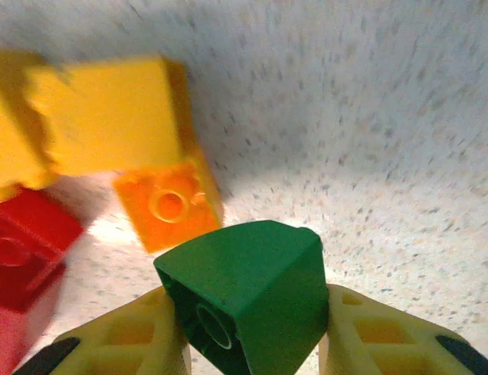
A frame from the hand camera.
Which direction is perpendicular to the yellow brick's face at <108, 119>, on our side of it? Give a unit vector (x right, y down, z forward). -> x=-0.01, y=0.36, z=-0.93
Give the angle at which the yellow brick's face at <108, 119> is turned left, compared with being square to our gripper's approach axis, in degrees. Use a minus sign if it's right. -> -1
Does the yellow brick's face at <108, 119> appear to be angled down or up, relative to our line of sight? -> Down.
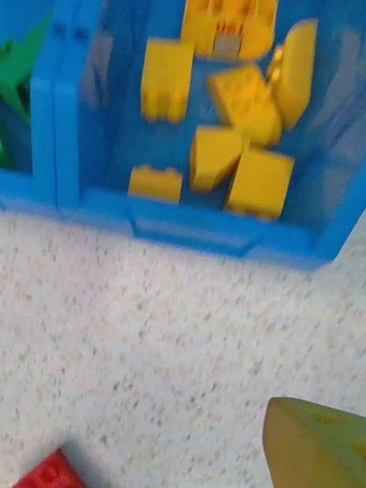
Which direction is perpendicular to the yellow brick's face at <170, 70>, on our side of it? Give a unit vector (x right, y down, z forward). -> x=0.11, y=-0.24, z=-0.96
